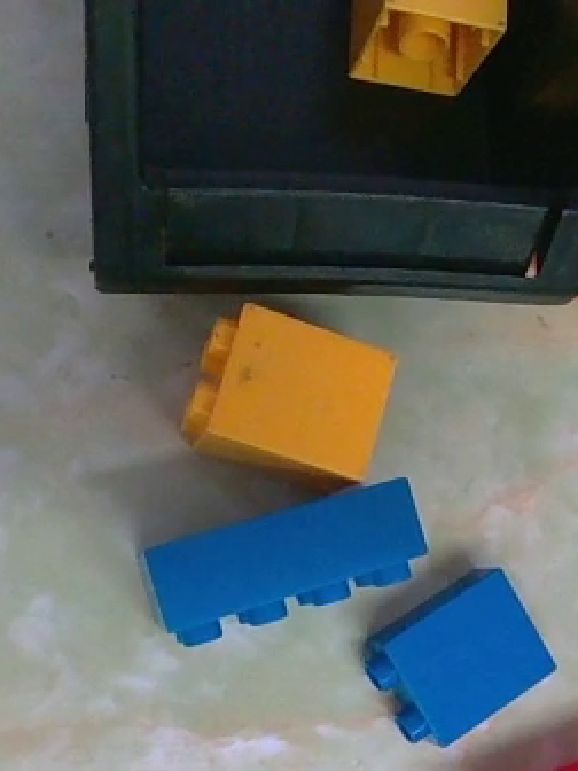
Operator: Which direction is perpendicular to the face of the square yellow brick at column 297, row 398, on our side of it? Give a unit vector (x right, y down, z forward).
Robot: (0.22, -0.19, -0.96)
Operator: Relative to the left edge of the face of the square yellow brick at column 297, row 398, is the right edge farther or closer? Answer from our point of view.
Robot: farther
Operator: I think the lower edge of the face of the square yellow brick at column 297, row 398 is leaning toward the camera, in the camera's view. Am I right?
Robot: yes
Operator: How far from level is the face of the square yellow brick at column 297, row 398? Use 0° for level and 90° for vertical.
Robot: 1°
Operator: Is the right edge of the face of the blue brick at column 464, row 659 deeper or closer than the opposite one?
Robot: deeper
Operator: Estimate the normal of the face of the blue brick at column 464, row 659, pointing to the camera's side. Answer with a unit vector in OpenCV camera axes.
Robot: (0.21, -0.21, -0.96)
